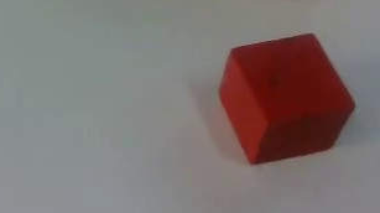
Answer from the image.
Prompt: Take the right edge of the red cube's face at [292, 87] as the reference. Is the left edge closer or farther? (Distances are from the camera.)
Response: Closer.

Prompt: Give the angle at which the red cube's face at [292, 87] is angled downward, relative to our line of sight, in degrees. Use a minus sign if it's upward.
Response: -35

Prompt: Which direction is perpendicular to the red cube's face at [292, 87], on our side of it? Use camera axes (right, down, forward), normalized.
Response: [0.12, -0.53, -0.84]

